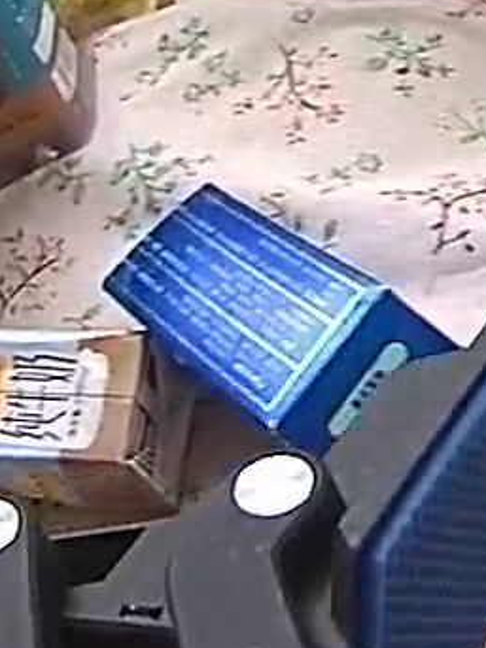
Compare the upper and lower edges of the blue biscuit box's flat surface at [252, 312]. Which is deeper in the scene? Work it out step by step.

Normal (right, down, forward): (-0.53, -0.59, -0.61)
Result: the upper edge

